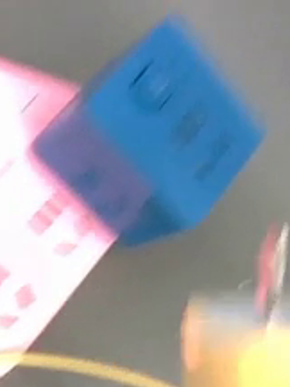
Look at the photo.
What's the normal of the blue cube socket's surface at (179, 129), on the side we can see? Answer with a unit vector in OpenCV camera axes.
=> x=0.44, y=-0.23, z=-0.87
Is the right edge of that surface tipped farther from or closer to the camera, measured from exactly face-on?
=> farther from the camera
